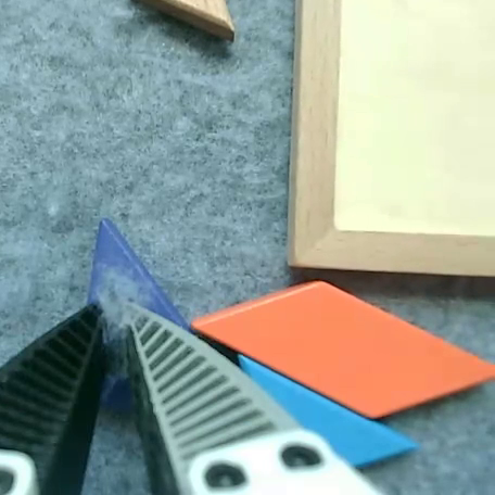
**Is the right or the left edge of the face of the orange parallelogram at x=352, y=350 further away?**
Right.

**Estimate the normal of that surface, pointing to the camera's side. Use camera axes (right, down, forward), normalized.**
[0.13, -0.02, -0.99]

